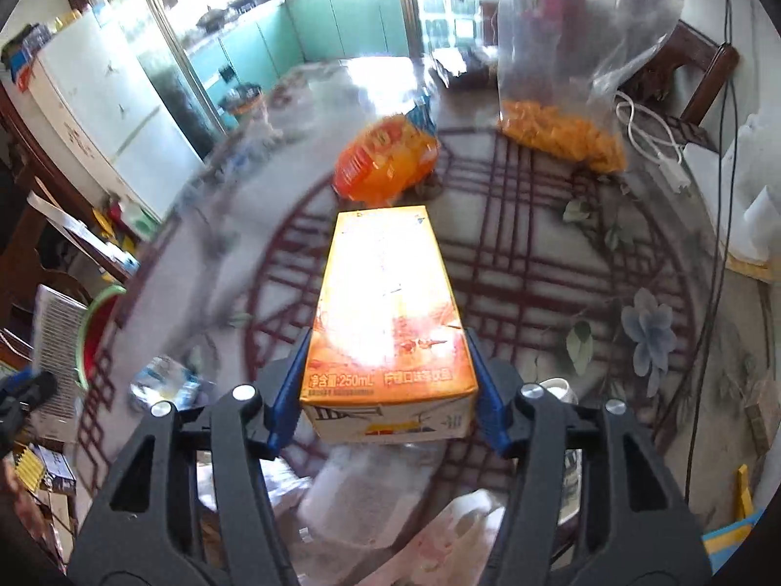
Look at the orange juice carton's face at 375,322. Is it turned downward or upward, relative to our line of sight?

Upward.

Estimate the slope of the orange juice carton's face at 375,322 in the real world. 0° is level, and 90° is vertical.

23°.

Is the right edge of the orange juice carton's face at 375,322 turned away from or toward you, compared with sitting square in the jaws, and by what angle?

4° toward me.

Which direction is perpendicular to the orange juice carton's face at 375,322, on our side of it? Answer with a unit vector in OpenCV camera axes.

[-0.06, -0.73, -0.68]

